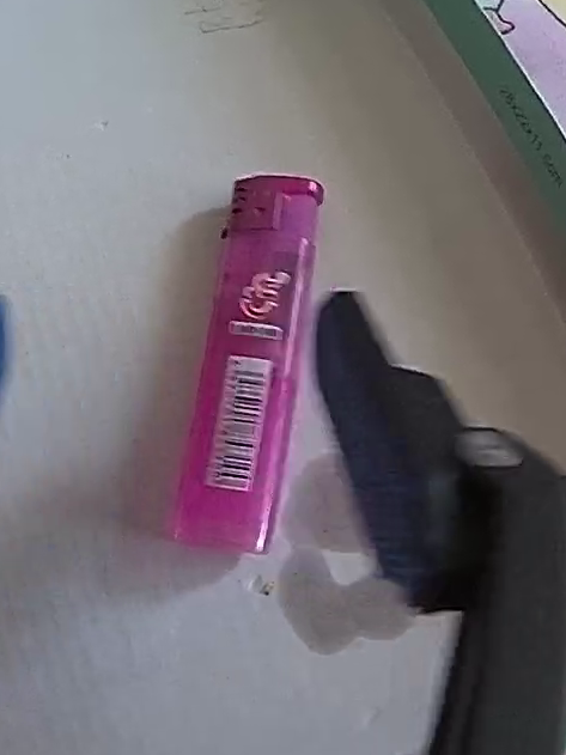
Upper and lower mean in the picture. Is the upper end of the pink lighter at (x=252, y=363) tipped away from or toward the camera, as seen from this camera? away from the camera
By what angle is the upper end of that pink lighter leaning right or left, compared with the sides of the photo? 10° right
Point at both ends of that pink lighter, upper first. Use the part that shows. (x=283, y=174) and (x=215, y=549)
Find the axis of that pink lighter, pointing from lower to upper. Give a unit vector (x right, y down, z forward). x=0.15, y=-0.96, z=0.22
